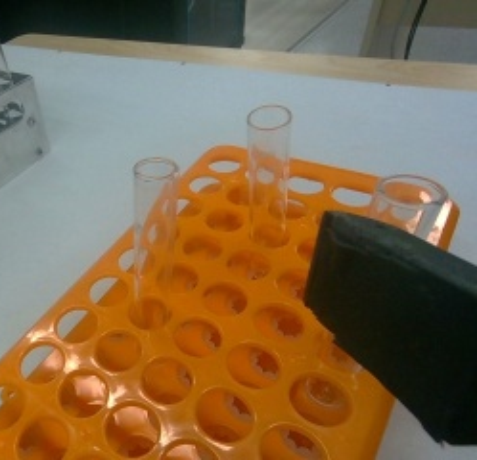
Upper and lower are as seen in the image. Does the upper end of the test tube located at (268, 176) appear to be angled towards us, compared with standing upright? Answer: yep
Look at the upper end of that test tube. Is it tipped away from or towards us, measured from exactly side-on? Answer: towards us
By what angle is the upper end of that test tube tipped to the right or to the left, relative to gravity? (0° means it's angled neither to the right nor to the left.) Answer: to the left by 4 degrees
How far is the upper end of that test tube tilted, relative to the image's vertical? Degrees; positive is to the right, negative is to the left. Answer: 1
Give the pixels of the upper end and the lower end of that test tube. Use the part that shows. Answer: (270, 105) and (267, 246)
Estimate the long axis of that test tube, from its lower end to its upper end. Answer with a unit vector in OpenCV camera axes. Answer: (-0.03, -0.61, -0.79)
